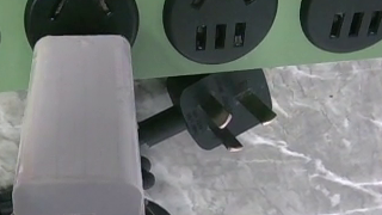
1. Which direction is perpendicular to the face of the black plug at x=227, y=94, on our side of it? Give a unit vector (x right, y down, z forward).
x=0.36, y=0.44, z=-0.82
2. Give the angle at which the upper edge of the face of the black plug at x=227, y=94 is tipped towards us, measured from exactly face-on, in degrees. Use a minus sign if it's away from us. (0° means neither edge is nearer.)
27
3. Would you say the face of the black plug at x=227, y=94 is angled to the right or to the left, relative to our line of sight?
to the right
